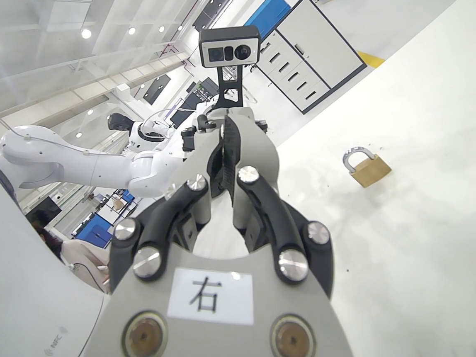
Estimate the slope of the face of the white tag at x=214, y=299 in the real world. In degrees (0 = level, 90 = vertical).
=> 56 deg.
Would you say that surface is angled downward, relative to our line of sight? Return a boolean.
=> False
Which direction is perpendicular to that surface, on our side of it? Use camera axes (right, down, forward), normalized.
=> x=0.10, y=-0.65, z=-0.75
